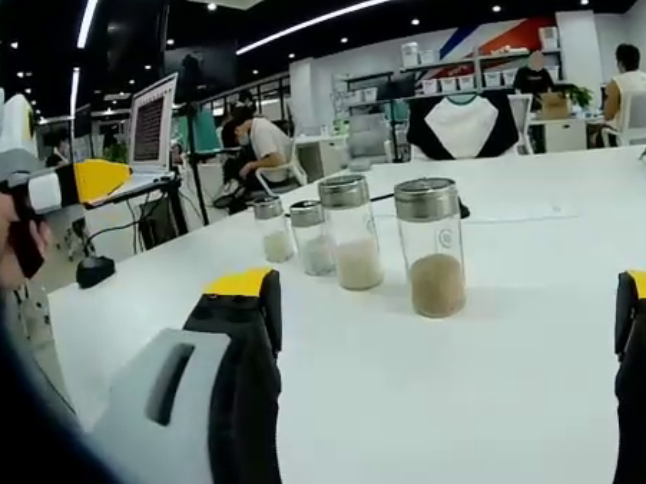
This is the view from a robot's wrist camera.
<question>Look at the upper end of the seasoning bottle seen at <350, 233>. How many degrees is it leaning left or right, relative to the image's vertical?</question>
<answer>12 degrees left</answer>
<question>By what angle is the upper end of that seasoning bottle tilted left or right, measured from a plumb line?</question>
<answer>1 degree left</answer>
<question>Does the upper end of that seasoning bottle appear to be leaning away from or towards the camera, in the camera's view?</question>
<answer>towards</answer>
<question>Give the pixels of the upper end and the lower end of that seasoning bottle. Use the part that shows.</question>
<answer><339, 175> and <363, 289></answer>
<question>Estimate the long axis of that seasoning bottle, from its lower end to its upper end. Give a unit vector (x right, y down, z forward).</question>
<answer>[-0.20, -0.91, -0.37]</answer>
